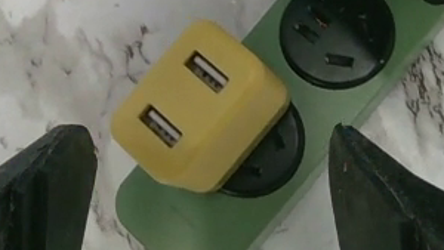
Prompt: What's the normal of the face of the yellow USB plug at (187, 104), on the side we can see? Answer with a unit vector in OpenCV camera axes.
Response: [-0.11, -0.02, -0.99]

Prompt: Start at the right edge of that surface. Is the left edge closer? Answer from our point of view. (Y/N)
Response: N

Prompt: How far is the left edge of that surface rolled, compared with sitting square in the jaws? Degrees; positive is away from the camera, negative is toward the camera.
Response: 5

